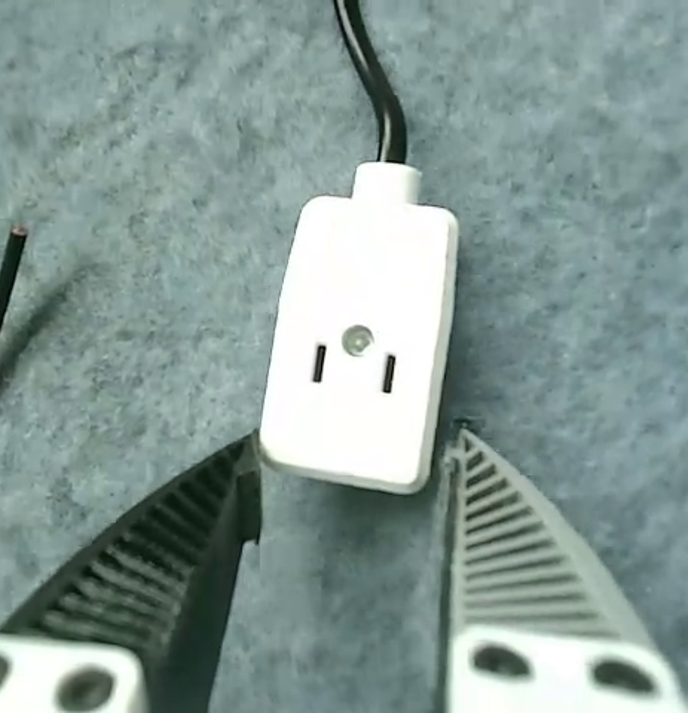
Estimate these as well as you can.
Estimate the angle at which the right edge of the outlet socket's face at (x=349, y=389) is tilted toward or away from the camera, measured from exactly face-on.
toward the camera by 8 degrees
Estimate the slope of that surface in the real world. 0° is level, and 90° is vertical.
2 degrees
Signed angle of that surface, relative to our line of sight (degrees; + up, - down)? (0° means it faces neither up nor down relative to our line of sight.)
2
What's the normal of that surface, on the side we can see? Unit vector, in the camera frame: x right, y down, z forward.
[-0.14, -0.08, -0.99]
